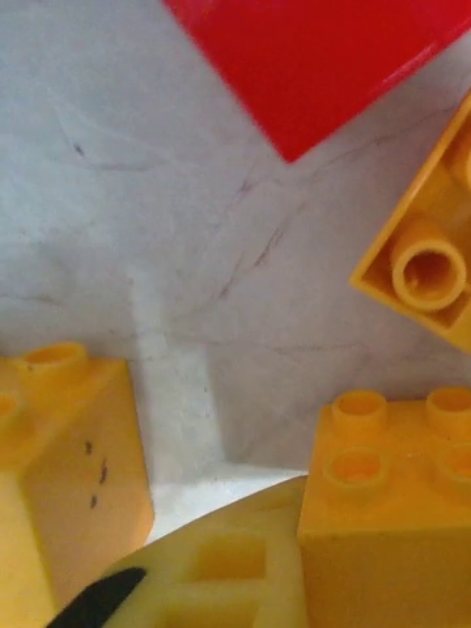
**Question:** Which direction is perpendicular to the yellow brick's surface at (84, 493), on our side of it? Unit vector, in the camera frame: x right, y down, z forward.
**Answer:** x=0.97, y=0.01, z=-0.23

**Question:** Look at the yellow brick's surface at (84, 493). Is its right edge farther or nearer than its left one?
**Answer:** Farther

